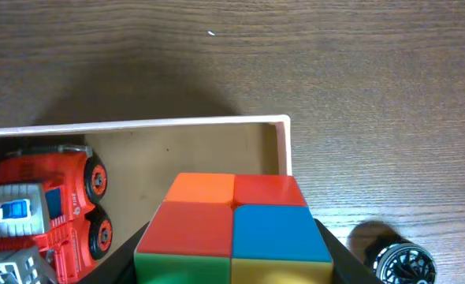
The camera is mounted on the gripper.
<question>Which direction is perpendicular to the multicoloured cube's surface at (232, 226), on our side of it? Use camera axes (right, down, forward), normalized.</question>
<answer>[0.05, -0.93, -0.37]</answer>
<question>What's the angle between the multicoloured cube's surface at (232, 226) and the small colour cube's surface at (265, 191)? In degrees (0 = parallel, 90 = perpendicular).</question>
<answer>0°</answer>
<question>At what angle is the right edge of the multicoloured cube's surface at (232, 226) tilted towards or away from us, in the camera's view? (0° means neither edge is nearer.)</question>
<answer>away by 5°</answer>
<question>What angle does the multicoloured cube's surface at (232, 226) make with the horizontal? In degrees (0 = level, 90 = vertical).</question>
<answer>71°</answer>
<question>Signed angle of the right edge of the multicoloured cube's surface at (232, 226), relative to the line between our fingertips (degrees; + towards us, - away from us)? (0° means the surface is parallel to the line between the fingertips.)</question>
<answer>-2</answer>
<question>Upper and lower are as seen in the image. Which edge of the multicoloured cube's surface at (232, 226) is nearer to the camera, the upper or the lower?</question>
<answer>lower</answer>
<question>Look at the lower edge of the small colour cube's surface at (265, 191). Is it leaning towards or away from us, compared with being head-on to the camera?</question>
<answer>towards</answer>
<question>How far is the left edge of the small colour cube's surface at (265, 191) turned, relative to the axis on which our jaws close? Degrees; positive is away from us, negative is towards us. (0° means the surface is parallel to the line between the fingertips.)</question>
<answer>-2</answer>
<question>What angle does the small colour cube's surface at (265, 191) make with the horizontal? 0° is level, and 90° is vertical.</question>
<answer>70°</answer>
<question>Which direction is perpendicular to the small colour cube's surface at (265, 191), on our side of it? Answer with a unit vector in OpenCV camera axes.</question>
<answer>[0.05, -0.92, -0.38]</answer>
